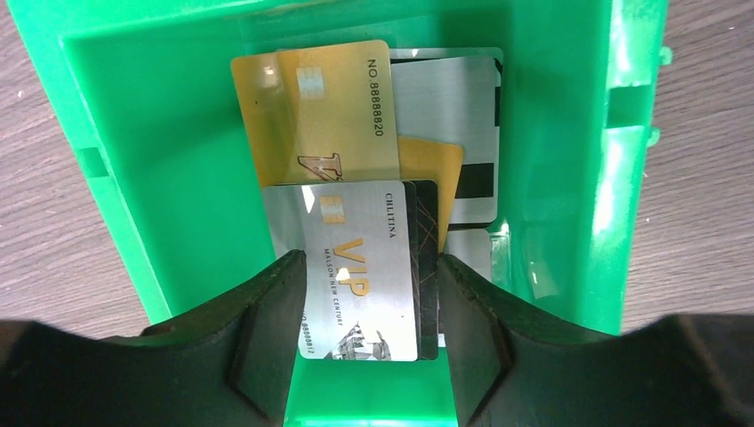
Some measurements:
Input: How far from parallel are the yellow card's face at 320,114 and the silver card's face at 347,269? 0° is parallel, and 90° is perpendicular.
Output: 1°
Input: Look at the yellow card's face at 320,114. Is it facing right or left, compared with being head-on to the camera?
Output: Left
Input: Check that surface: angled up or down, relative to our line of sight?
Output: Down
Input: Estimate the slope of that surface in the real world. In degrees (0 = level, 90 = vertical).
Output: 0°
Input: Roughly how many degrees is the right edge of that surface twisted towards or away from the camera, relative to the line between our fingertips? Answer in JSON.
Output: {"direction": "towards", "degrees": 7}
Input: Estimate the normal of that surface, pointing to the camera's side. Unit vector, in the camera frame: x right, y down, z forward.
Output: [-0.13, 0.39, -0.91]
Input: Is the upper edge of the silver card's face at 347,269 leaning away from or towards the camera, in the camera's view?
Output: Towards
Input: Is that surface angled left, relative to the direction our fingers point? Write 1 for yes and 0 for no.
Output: 1
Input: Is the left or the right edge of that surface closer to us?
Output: Right
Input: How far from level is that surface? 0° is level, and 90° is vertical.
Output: 2°
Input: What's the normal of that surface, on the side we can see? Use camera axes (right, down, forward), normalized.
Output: [-0.15, 0.38, -0.91]
